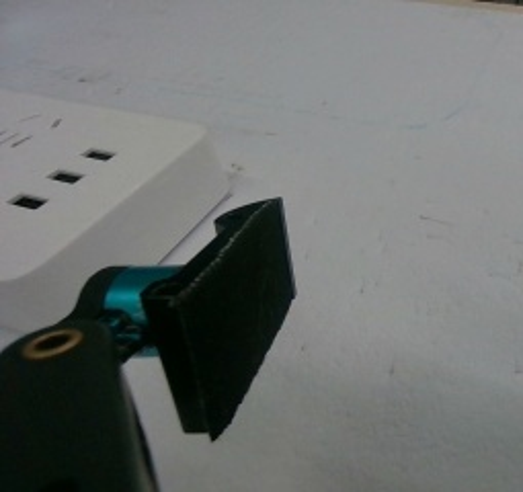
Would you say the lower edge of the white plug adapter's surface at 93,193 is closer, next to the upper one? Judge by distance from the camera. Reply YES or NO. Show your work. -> Normal (right, down, forward): [-0.25, -0.71, -0.66]
Result: YES
